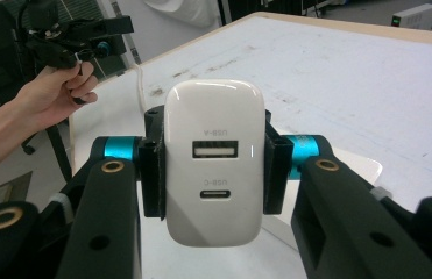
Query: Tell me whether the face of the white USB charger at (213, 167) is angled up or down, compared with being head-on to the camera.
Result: down
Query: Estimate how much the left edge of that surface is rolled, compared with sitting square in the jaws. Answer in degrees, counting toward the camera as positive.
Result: -2
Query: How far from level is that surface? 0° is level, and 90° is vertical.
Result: 59 degrees
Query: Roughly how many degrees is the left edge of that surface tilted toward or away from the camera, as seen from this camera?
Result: 5 degrees toward the camera
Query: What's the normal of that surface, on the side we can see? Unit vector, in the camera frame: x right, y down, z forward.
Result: x=0.09, y=0.10, z=-0.99
